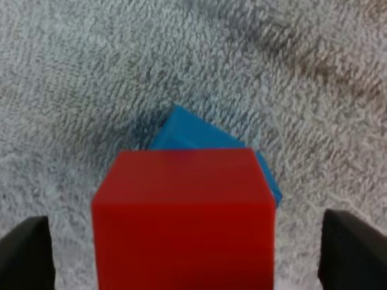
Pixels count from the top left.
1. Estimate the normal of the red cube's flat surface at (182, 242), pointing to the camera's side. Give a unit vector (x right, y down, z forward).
(0.04, 0.23, -0.97)
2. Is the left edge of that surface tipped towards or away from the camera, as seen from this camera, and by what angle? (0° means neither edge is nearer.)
Towards by 1°
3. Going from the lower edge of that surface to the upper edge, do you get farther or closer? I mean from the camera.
Closer
